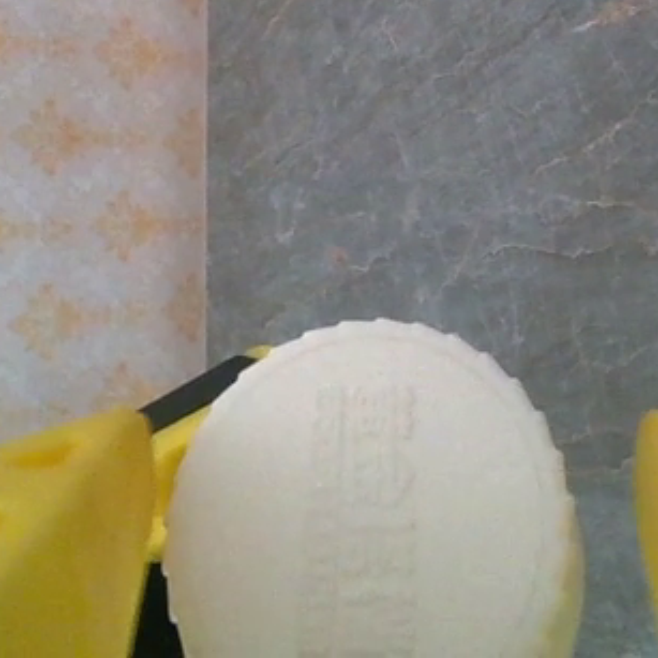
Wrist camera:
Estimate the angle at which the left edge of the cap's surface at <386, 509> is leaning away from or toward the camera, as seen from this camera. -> 7° away
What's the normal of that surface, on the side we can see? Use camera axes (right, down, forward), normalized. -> [-0.17, -0.33, -0.93]
